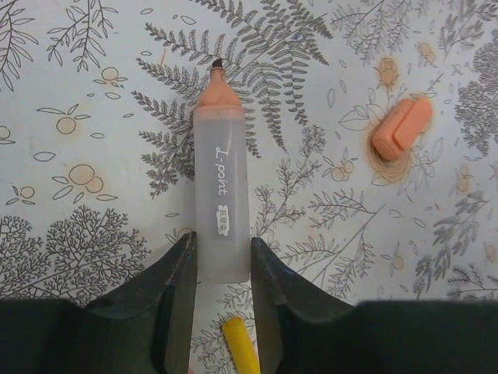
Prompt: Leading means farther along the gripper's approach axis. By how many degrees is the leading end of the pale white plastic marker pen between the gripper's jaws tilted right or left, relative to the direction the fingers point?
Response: Left by 1 degree.

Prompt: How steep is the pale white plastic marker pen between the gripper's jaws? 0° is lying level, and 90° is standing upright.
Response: 2 degrees.

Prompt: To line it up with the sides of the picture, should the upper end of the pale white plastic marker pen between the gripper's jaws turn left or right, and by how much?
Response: Turn it right by 1 degree.

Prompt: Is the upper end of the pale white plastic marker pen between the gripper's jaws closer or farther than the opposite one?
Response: Farther.

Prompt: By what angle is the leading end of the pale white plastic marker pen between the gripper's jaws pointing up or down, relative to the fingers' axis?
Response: Up by 35 degrees.

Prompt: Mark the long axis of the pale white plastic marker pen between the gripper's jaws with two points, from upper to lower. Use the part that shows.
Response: (219, 59) and (222, 282)

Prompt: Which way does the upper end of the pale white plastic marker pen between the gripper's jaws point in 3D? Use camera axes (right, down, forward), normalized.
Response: [-0.02, -0.99, 0.12]

